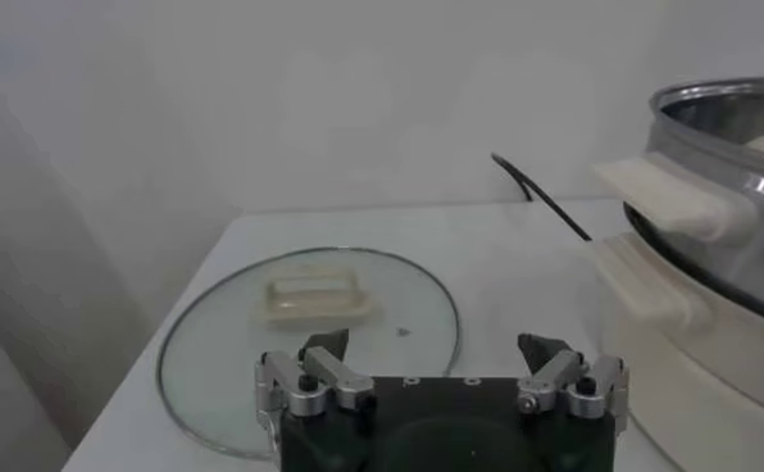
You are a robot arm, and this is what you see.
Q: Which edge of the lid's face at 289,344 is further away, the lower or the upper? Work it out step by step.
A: Normal (right, down, forward): [-0.04, -0.86, -0.51]
Result: upper
